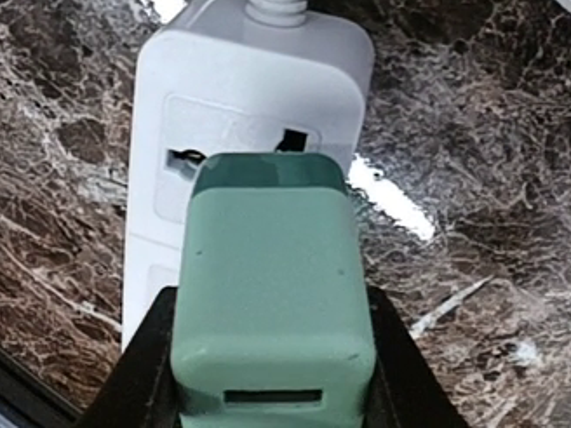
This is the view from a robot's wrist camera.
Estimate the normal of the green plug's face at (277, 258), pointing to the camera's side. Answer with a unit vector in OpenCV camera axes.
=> [0.04, -0.73, -0.68]
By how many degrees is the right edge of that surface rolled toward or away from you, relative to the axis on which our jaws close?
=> Away by 2 degrees.
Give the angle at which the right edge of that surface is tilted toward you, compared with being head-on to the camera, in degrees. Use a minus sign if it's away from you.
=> -3
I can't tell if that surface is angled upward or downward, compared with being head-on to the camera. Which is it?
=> Up.
